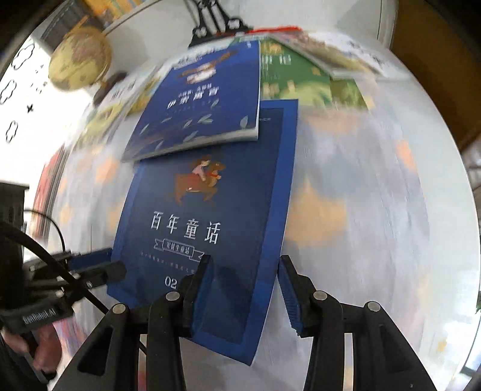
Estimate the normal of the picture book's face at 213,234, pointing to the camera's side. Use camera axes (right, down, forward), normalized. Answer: [-0.28, -0.36, -0.89]
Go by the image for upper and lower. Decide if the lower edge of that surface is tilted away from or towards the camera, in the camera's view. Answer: Towards.
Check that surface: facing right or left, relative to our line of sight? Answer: Left.
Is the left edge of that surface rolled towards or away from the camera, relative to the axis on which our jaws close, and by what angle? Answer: Away by 16°.
